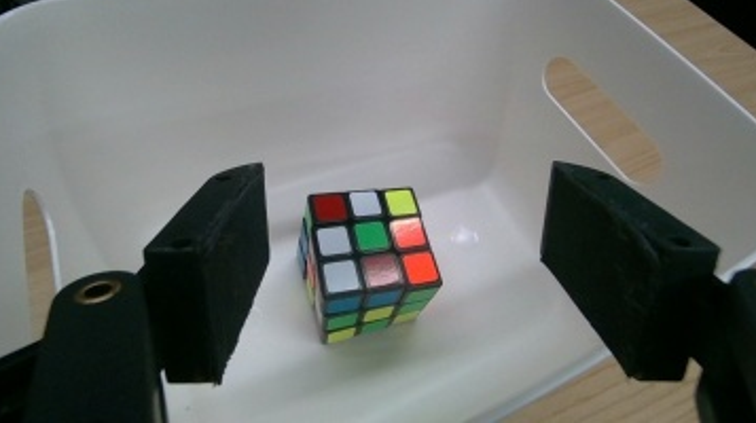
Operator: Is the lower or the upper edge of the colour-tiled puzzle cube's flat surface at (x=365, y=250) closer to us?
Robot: lower
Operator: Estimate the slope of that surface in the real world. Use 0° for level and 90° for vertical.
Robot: 2 degrees
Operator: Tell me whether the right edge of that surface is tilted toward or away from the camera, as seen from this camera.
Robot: away
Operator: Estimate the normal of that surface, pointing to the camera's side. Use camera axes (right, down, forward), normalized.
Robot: x=0.18, y=-0.51, z=-0.84
